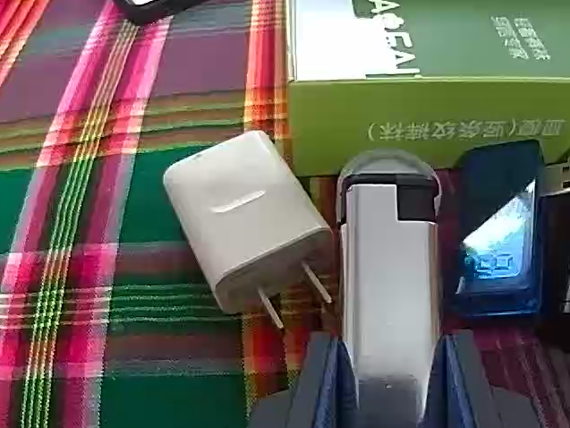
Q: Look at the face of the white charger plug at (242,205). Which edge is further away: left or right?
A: the left edge
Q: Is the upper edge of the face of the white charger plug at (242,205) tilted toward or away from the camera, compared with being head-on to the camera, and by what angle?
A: 37° away from the camera
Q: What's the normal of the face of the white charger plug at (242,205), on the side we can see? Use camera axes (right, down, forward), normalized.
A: x=-0.08, y=-0.58, z=-0.81
